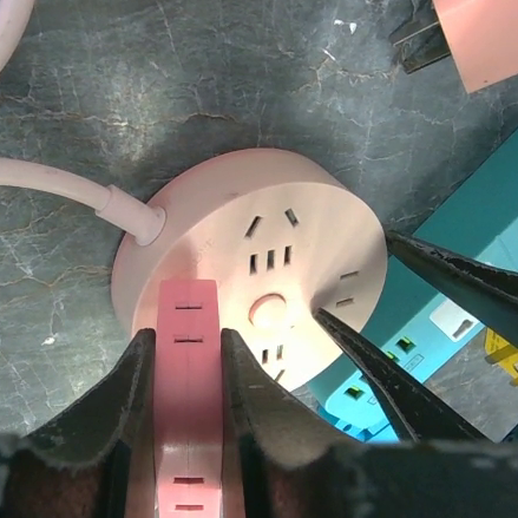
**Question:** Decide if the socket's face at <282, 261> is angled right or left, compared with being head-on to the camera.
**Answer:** right

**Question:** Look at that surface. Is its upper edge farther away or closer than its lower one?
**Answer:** closer

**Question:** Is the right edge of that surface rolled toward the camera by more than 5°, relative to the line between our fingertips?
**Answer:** no

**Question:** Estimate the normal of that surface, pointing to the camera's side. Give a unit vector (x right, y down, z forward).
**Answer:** x=0.45, y=0.50, z=-0.74

